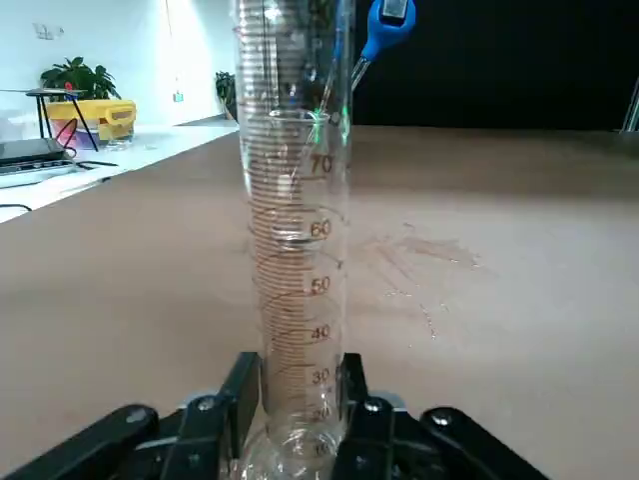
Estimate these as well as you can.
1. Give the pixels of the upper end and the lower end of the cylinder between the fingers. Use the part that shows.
(292,0) and (303,478)
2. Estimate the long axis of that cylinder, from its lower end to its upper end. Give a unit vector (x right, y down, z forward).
x=0.00, y=-0.93, z=-0.38
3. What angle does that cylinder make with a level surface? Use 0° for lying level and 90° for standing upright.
89 degrees
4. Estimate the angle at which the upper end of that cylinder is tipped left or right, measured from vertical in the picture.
1 degree left
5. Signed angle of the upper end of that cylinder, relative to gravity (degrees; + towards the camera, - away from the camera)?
-1
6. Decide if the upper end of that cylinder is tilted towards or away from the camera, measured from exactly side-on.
towards
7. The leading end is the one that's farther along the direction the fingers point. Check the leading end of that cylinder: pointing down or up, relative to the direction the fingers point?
down
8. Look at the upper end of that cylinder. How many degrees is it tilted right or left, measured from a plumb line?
0 degrees
